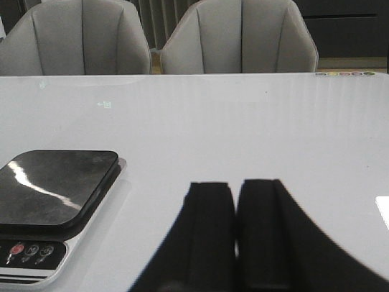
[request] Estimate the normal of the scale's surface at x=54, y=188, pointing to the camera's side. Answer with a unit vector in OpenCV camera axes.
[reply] [-0.08, -0.87, -0.49]
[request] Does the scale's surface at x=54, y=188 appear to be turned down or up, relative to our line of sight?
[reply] up
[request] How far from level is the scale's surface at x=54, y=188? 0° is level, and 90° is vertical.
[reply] 1 degree
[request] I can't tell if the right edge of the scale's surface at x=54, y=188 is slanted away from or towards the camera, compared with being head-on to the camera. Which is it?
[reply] towards
